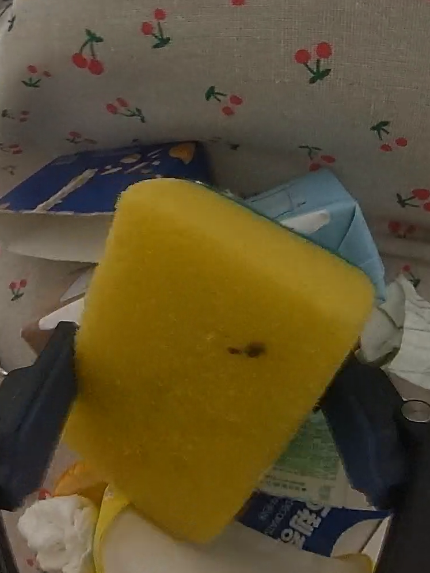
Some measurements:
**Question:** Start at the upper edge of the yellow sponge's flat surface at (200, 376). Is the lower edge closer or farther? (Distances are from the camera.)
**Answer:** farther

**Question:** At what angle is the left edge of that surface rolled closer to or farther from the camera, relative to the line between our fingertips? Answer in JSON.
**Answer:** {"direction": "farther", "degrees": 21}

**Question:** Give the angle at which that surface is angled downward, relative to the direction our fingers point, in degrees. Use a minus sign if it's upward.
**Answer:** -10

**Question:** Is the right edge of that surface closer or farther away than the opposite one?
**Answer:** closer

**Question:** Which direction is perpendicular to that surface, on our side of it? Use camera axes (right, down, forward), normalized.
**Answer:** (-0.31, 0.26, -0.92)

